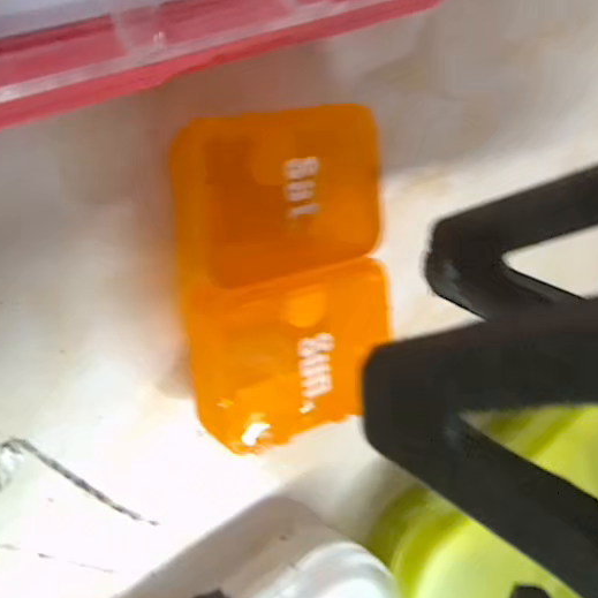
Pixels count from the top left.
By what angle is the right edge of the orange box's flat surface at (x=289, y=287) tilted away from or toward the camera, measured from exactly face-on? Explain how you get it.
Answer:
Normal (right, down, forward): x=0.50, y=0.09, z=-0.86
Result: 29° away from the camera
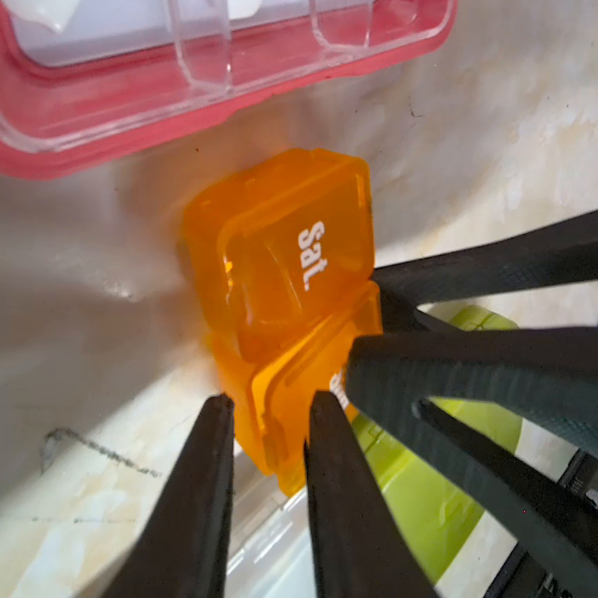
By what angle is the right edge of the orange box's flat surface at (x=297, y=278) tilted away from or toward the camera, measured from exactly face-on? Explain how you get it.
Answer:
Normal (right, down, forward): x=0.66, y=0.30, z=-0.69
Result: 43° away from the camera
